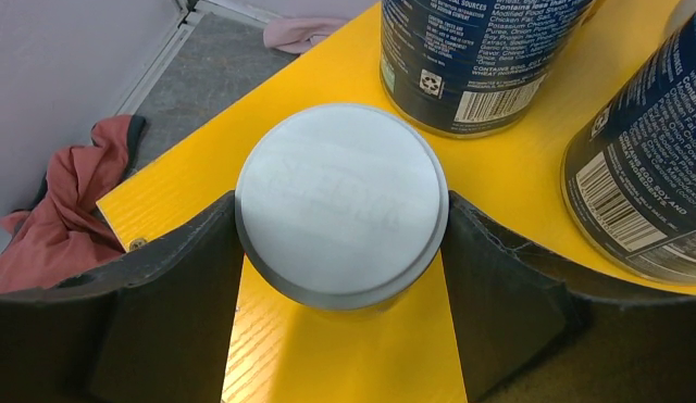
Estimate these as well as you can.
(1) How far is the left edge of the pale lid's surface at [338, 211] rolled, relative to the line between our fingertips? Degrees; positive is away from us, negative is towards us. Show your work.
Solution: Normal (right, down, forward): x=-0.06, y=-0.31, z=-0.95
Line between the fingertips: x=1.00, y=0.00, z=0.01
Result: 4
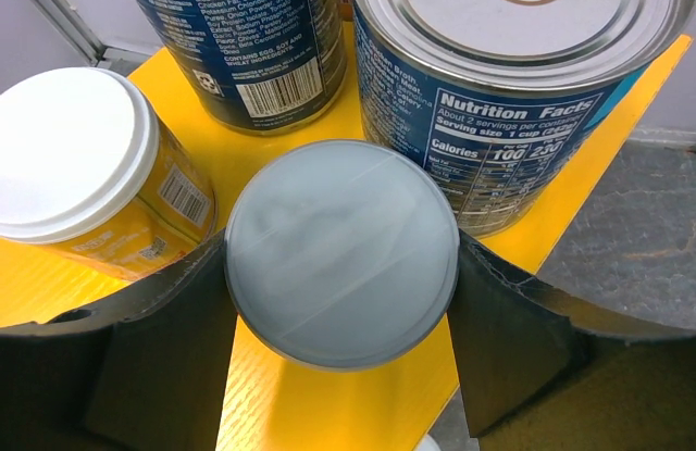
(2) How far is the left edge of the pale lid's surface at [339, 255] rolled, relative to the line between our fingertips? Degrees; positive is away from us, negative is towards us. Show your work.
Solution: Normal (right, down, forward): x=-0.03, y=-0.22, z=-0.97
Line between the fingertips: x=1.00, y=0.00, z=0.01
Result: 2
